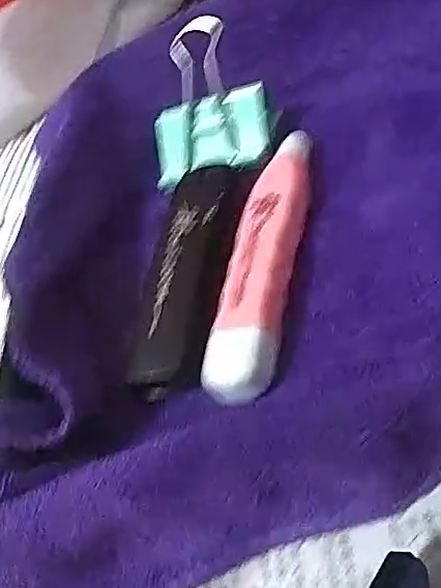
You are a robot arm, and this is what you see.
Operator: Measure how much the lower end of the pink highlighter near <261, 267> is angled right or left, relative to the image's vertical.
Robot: 15° left
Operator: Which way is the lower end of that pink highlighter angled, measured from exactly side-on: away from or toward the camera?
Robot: toward
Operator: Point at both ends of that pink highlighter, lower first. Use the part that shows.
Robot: <230, 404> and <302, 132>
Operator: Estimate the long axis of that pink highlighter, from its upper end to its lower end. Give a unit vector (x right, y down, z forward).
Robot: (-0.22, 0.79, -0.57)
